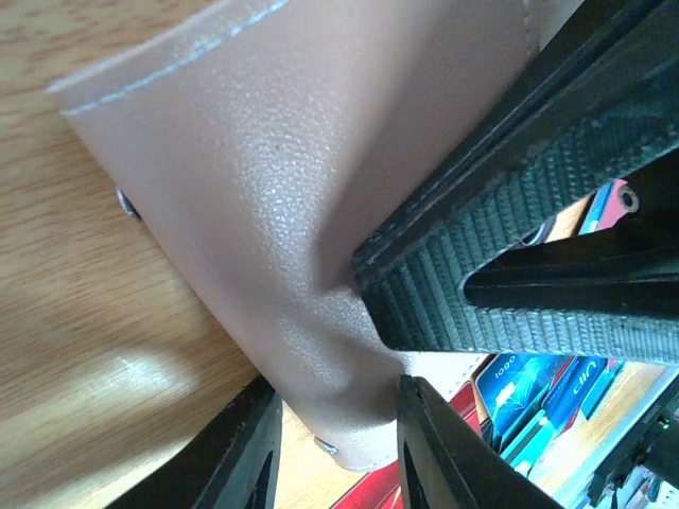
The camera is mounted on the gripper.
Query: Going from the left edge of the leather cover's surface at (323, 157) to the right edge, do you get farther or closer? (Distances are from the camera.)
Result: farther
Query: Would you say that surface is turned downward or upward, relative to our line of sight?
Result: downward
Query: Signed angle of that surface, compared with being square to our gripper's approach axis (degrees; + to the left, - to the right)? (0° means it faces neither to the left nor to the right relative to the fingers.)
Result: -22
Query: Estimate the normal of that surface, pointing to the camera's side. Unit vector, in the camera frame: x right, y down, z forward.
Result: x=0.36, y=0.36, z=-0.86
